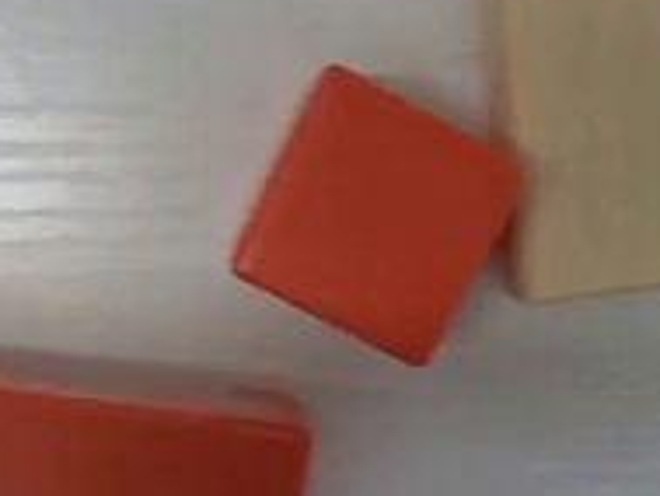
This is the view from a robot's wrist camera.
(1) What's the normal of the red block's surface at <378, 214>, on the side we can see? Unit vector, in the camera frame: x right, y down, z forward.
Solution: (0.07, 0.05, -1.00)
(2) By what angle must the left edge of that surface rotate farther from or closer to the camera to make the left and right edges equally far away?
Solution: Turn it 6° farther from the camera.
